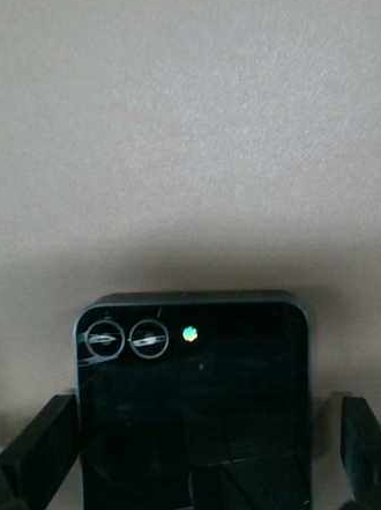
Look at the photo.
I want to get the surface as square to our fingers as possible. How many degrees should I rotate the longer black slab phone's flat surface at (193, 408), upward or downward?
turn it 1 degree downward

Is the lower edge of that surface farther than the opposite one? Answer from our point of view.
yep

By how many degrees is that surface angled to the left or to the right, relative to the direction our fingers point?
2 degrees to the right

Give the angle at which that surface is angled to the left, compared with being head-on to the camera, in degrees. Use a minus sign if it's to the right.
4

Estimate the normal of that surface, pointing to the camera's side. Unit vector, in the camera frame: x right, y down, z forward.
(-0.08, 0.11, -0.99)

